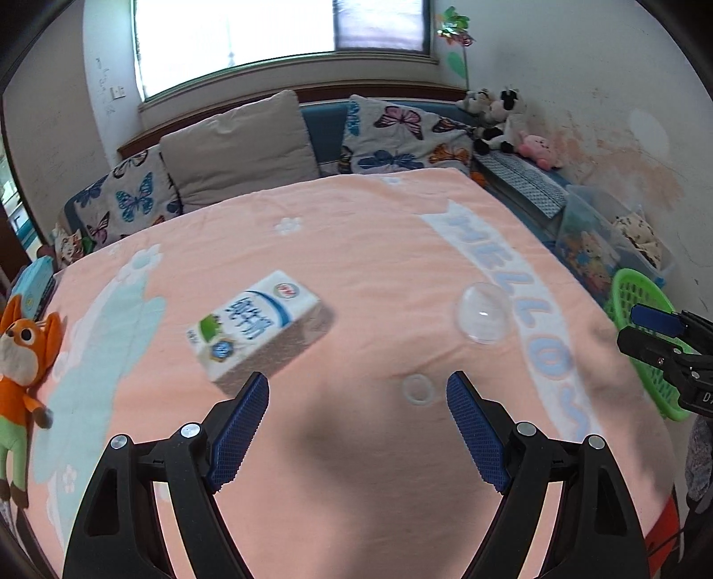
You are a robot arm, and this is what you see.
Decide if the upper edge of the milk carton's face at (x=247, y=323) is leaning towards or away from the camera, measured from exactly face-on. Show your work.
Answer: Normal (right, down, forward): [-0.02, -0.71, -0.70]
Result: away
